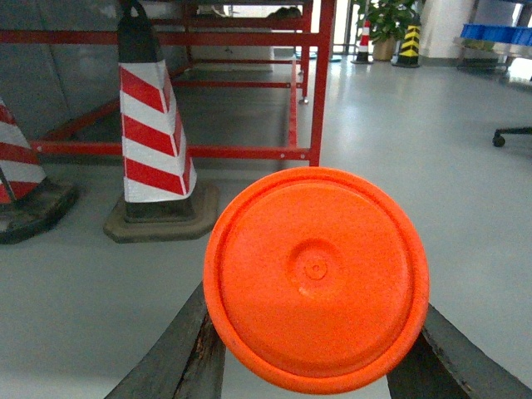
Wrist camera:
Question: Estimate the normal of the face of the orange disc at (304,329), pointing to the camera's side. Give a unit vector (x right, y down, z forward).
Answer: x=-0.07, y=-0.19, z=-0.98

